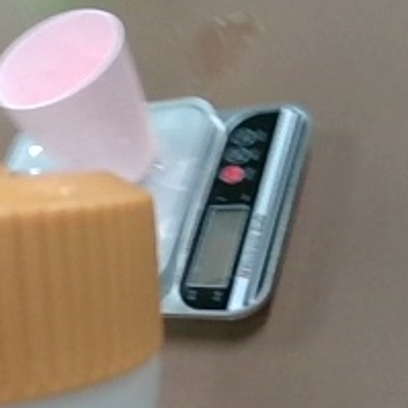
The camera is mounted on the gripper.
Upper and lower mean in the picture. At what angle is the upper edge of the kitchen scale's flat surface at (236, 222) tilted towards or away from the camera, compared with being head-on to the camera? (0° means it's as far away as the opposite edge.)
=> away by 39°
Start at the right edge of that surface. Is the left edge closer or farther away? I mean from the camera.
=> farther away
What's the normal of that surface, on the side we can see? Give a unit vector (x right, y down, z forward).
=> [-0.32, -0.62, -0.71]
